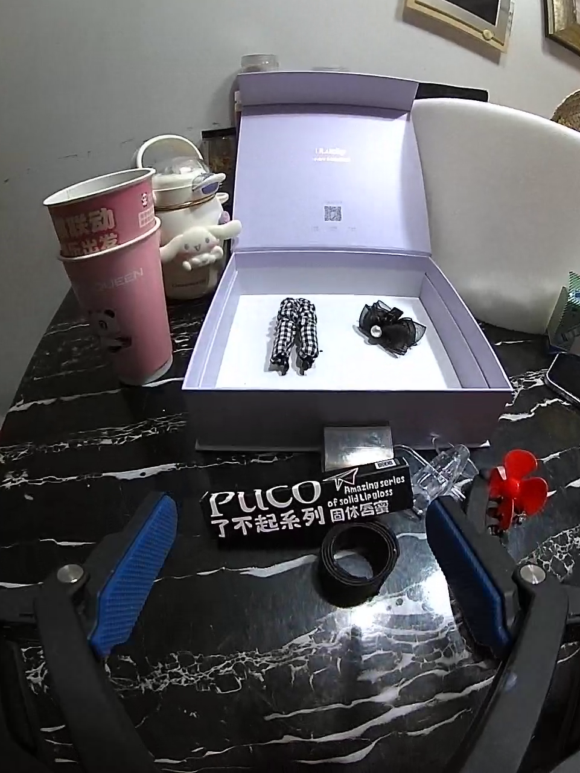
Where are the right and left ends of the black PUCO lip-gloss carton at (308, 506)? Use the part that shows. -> (410, 480) and (205, 526)
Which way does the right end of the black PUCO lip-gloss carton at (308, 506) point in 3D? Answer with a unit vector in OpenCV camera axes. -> [0.96, -0.26, -0.11]
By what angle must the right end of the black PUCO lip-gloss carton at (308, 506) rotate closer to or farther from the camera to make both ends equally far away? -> Turn it 9° farther from the camera.
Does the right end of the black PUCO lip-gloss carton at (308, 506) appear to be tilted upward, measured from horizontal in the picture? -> Yes.
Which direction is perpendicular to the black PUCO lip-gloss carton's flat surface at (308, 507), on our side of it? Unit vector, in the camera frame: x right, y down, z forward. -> [-0.11, 0.03, -0.99]
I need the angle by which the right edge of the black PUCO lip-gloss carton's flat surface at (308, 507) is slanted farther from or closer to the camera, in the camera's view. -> 4° closer.
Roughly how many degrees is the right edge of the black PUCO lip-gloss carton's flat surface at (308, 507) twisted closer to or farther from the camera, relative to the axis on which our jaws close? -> 6° closer.
